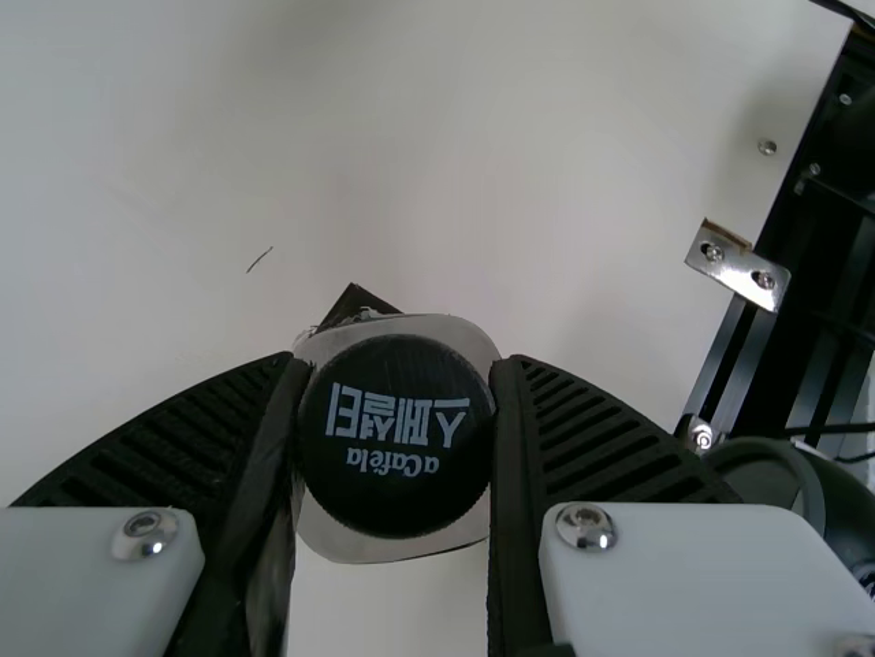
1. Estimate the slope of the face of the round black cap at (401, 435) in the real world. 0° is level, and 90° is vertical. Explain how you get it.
Normal (right, down, forward): x=0.07, y=-0.15, z=-0.99
Up: x=0.09, y=-0.21, z=-0.97
Result: 4 deg
